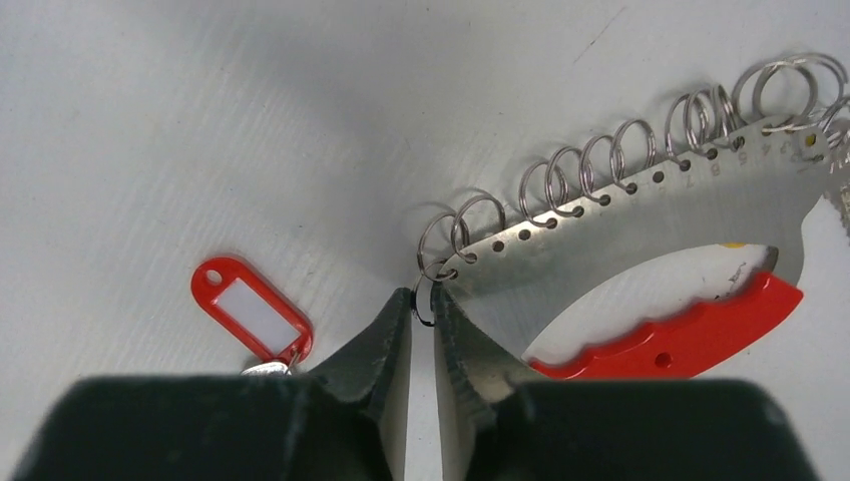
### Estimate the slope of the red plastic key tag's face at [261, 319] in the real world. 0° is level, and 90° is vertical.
1°

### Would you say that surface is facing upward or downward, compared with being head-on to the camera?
Down

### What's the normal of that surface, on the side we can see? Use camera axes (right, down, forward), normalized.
x=0.07, y=0.22, z=-0.97

